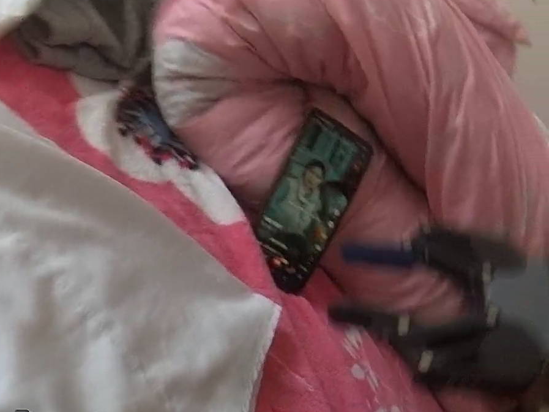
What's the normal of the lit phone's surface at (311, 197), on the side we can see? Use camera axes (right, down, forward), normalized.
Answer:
x=0.25, y=0.11, z=-0.96
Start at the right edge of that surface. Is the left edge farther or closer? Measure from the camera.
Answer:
closer
